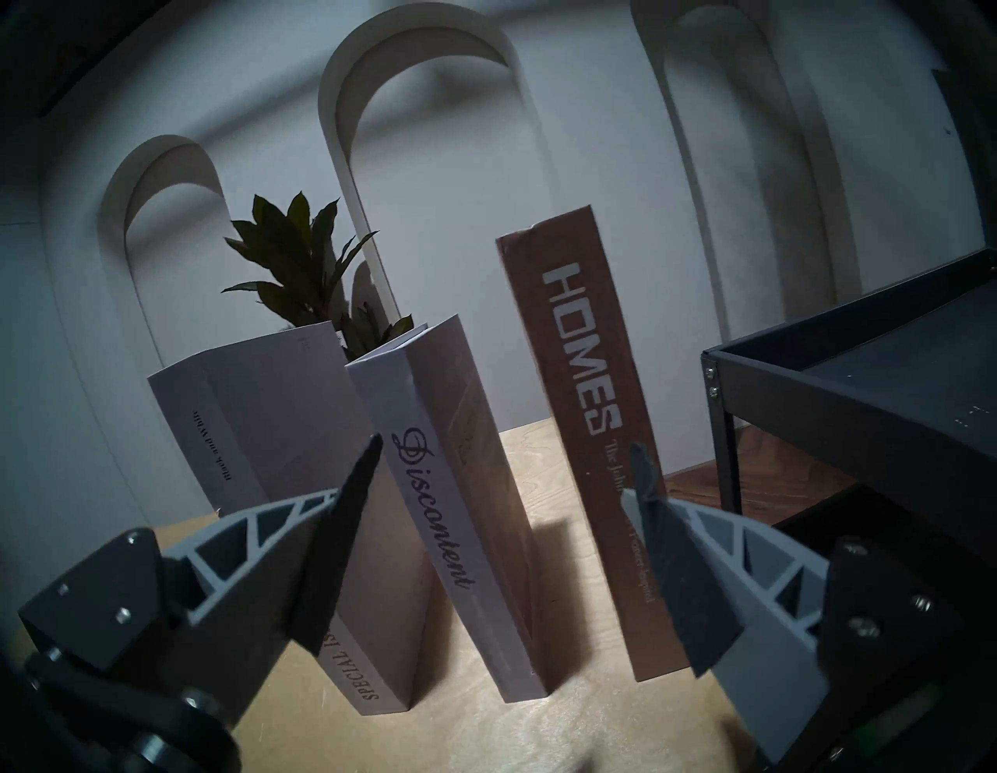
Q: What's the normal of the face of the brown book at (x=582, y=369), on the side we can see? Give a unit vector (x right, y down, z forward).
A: x=-0.02, y=0.28, z=-0.96
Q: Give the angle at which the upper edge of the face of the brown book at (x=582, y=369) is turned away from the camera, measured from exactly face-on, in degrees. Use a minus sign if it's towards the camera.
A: -14
